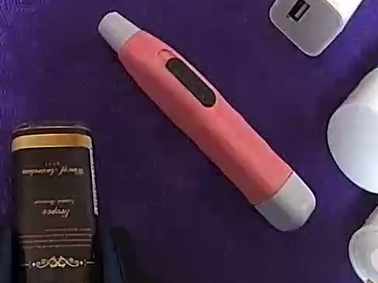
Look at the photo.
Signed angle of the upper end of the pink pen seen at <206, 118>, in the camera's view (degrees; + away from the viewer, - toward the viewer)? 1
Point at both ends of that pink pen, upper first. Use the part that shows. <103, 18> and <304, 222>
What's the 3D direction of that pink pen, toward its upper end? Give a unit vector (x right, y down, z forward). (-0.70, -0.71, 0.01)
